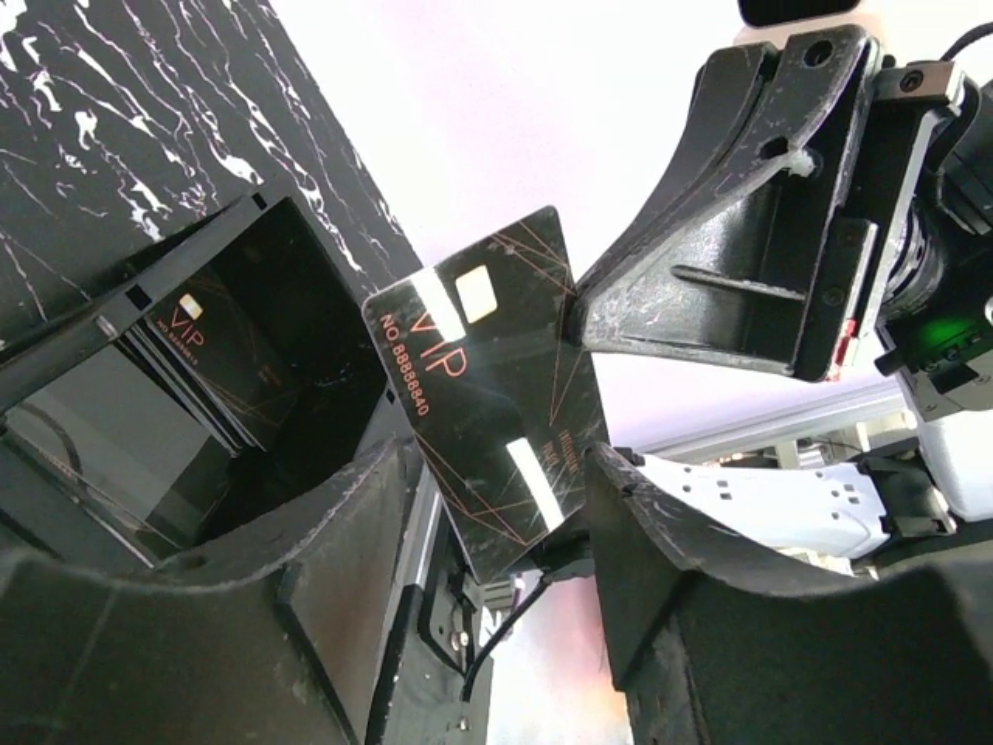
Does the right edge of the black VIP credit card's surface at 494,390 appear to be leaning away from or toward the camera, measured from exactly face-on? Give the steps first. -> Normal (right, down, forward): (0.58, 0.24, -0.78)
Result: away
